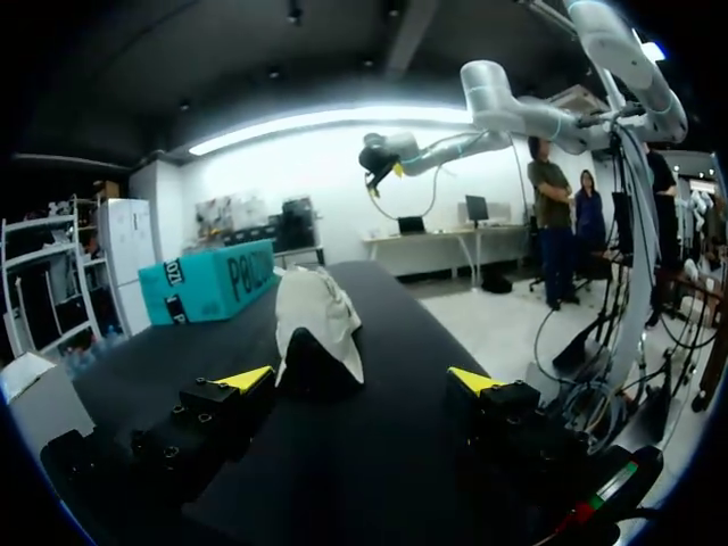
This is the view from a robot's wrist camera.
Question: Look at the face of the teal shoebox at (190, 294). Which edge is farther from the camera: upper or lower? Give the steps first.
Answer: Normal (right, down, forward): x=0.08, y=0.20, z=-0.98
Result: lower

